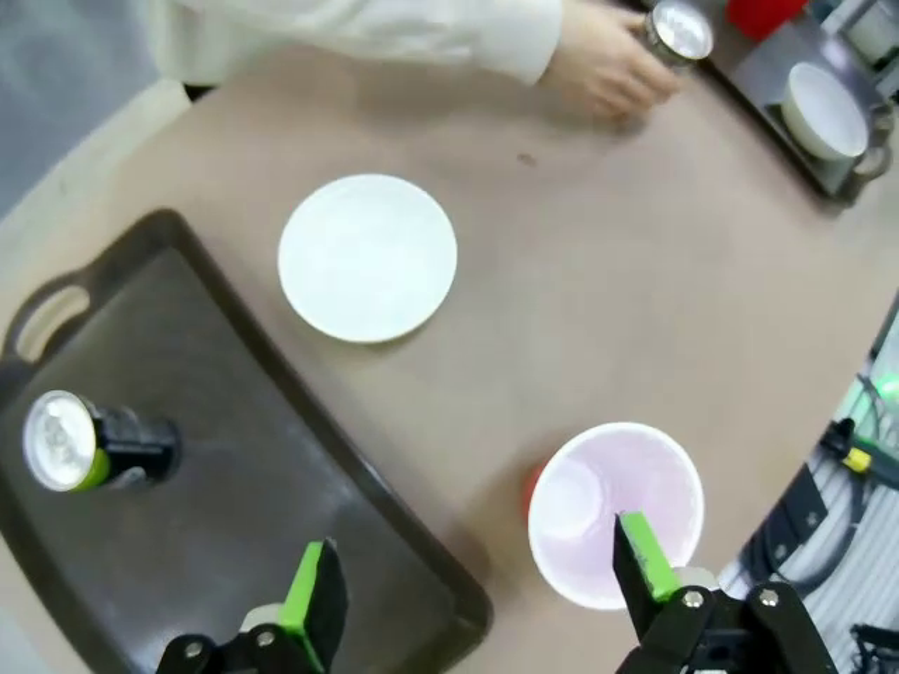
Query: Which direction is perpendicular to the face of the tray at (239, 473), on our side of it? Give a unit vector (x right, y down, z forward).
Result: [0.09, -0.22, -0.97]
